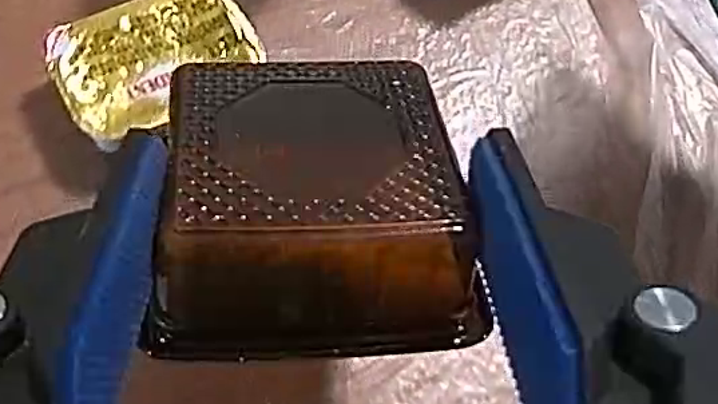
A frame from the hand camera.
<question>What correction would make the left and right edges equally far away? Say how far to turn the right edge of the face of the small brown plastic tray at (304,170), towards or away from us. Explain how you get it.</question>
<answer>Normal (right, down, forward): (0.08, -0.66, -0.75)
Result: Turn it towards us by 3°</answer>
